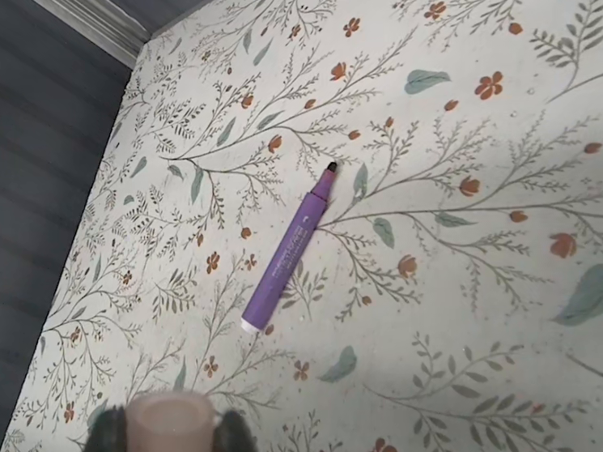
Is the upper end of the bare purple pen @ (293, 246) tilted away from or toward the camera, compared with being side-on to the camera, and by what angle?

away by 1 deg

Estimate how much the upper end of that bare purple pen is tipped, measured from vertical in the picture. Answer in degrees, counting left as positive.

-28

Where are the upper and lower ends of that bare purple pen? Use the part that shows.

(336, 163) and (248, 330)

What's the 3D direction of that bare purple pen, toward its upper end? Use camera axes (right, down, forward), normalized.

(0.49, -0.87, 0.05)

